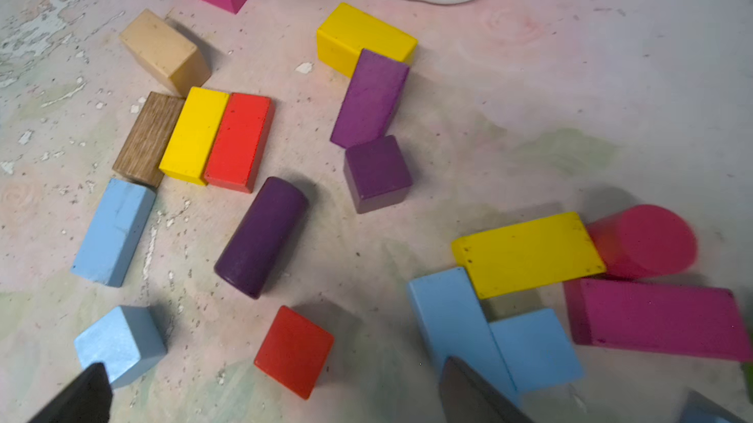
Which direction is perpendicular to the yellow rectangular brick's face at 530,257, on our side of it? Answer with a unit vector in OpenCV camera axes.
x=0.13, y=-0.28, z=-0.95
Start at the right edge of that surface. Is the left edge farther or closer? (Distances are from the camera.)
closer
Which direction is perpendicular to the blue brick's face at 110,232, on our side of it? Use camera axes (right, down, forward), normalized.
x=0.14, y=-0.26, z=-0.96
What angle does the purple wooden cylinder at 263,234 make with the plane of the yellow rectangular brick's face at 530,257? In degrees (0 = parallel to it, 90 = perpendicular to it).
2 degrees
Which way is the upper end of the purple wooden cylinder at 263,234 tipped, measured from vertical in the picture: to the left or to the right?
to the right
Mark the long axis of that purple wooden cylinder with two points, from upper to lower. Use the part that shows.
290,183 and 233,286
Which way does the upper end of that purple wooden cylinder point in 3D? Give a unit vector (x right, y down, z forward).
x=0.44, y=-0.86, z=0.27
